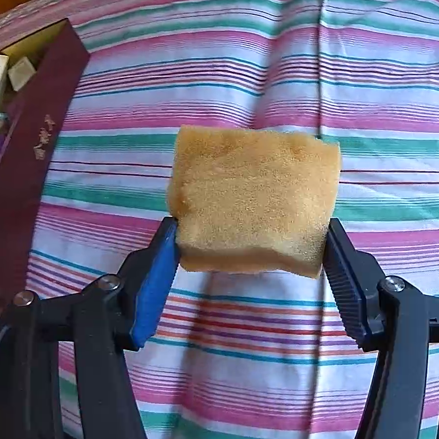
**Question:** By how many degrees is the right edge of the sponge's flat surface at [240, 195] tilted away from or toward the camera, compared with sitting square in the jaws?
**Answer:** Toward by 8°

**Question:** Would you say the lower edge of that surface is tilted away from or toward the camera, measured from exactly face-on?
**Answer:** Toward

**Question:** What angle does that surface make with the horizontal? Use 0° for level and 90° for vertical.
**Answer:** 1°

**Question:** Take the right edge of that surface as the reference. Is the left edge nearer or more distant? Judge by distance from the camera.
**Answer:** More distant

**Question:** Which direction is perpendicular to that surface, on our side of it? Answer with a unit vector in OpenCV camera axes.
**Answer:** [-0.21, -0.36, -0.91]

